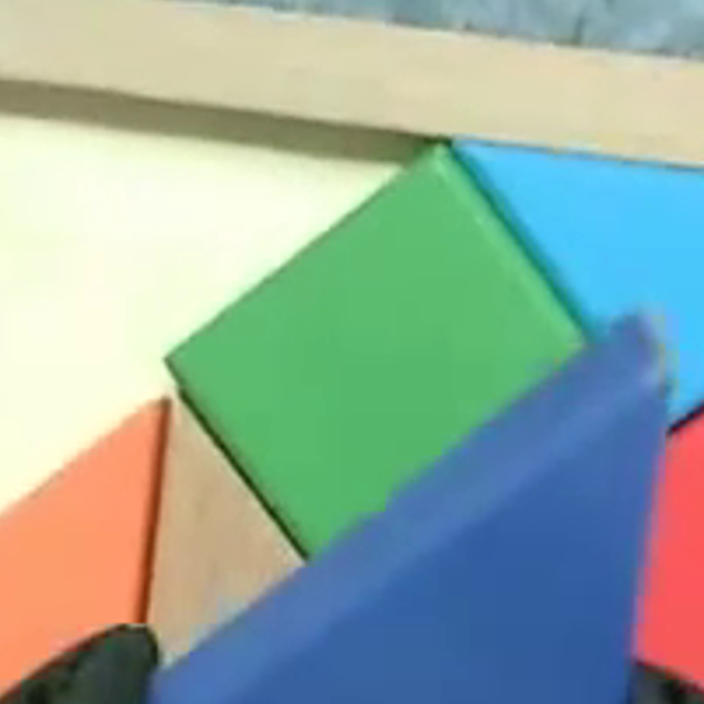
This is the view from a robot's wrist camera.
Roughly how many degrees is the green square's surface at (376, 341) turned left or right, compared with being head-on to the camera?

Left by 8°.

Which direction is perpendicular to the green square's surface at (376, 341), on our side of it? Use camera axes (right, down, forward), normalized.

[-0.15, 0.06, -0.99]

